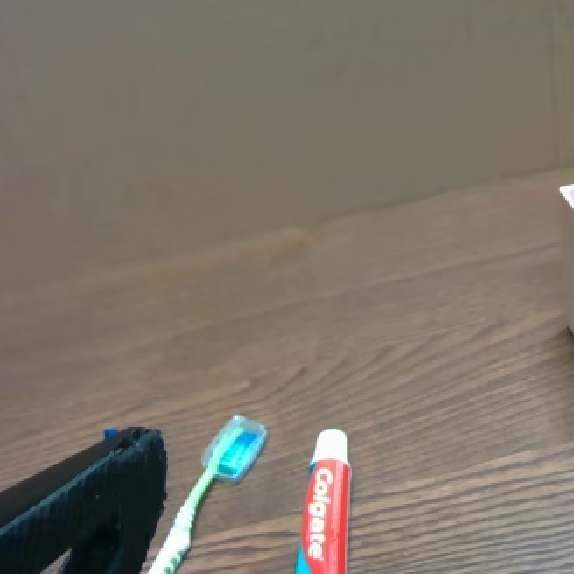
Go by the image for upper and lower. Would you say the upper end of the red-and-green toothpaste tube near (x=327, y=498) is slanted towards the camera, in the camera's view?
No.
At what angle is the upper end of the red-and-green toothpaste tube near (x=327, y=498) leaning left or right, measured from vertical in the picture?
Right by 6 degrees.
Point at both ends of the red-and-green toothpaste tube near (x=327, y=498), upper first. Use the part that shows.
(x=334, y=429) and (x=319, y=573)
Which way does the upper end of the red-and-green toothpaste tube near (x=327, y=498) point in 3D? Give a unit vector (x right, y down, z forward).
x=0.14, y=-0.62, z=0.77
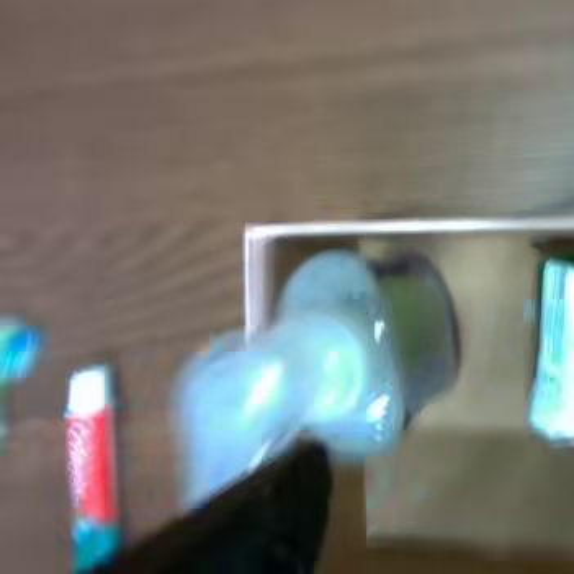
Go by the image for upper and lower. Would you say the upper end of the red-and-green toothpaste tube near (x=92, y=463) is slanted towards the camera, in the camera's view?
Yes.
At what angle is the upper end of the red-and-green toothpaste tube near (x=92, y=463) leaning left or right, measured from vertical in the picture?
Left by 3 degrees.
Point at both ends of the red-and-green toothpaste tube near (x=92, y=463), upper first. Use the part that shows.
(x=87, y=367) and (x=97, y=565)
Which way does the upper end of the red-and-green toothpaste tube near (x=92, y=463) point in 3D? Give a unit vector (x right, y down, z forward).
x=-0.01, y=-0.99, z=-0.14
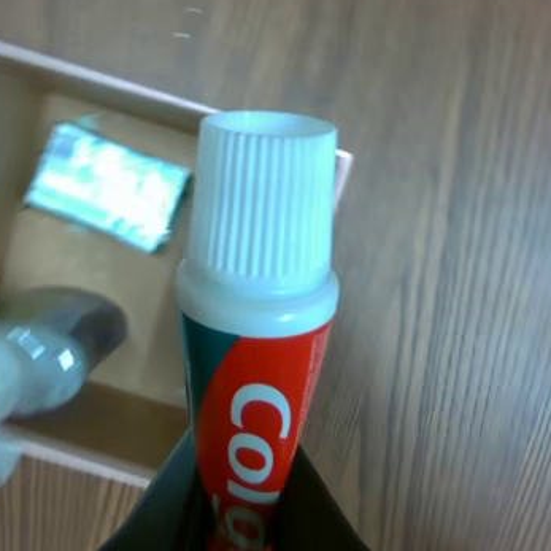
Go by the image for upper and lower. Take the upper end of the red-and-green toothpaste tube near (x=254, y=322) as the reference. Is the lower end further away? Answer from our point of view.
Yes.
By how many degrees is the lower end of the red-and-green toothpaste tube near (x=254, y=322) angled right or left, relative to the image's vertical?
Left by 6 degrees.
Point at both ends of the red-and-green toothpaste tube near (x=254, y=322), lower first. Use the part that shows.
(x=232, y=550) and (x=275, y=112)
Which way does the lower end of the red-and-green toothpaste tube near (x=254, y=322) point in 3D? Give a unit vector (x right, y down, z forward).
x=-0.10, y=0.96, z=0.24
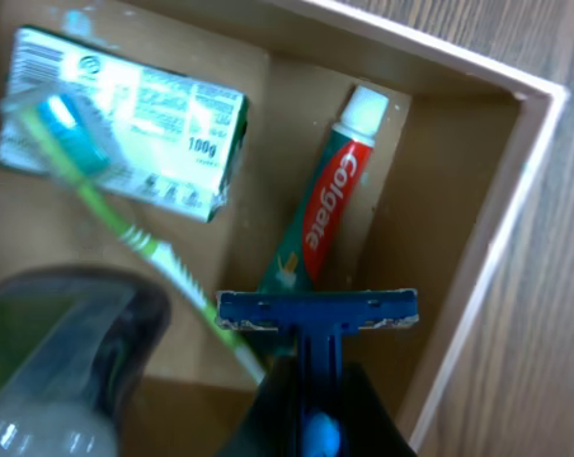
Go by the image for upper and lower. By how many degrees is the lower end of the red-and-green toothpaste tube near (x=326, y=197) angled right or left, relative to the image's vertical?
Left by 24 degrees.
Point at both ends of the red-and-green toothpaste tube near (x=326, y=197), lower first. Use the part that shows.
(x=280, y=300) and (x=374, y=91)
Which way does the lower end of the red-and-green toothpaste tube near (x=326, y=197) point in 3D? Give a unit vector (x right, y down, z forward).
x=-0.39, y=0.89, z=0.23
